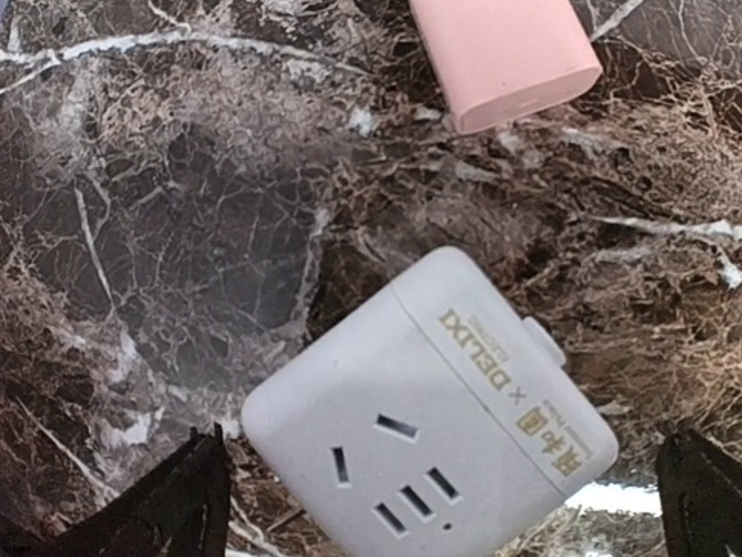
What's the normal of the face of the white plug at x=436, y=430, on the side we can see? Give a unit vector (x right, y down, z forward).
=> [-0.19, 0.00, -0.98]
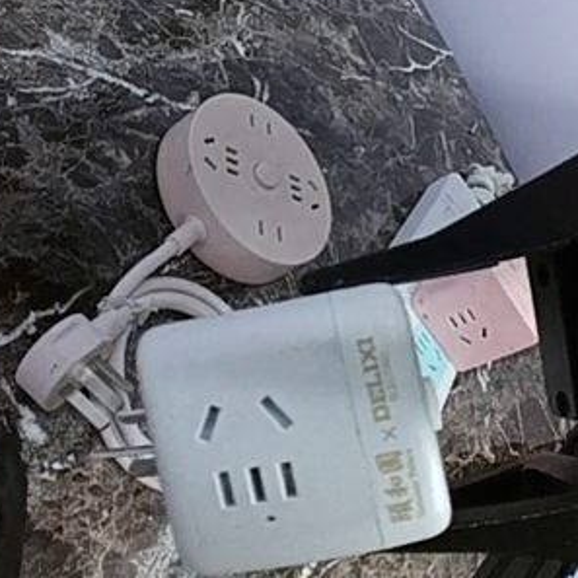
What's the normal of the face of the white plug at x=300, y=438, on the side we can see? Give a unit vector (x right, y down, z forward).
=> [-0.07, -0.06, -1.00]
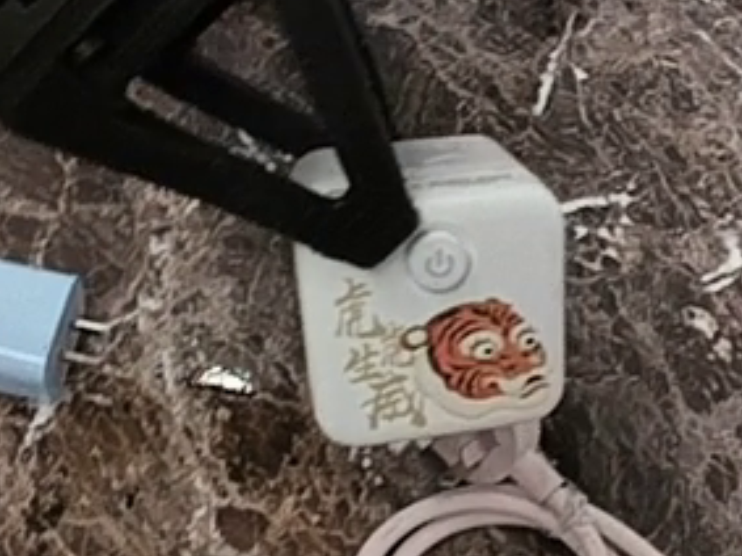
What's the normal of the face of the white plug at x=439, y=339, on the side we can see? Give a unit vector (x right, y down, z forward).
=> [0.08, 0.37, -0.93]
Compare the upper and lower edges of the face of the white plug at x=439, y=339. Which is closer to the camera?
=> the upper edge
